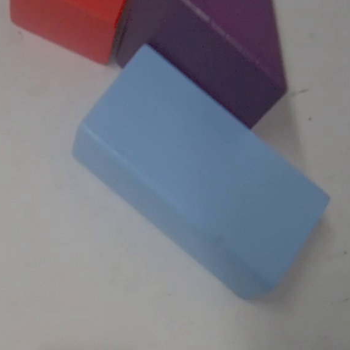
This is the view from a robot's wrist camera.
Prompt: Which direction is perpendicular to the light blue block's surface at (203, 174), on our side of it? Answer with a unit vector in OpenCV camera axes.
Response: x=0.41, y=-0.36, z=-0.84

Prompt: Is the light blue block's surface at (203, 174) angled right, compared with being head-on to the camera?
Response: yes

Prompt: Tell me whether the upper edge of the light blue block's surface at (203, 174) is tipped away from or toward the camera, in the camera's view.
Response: away

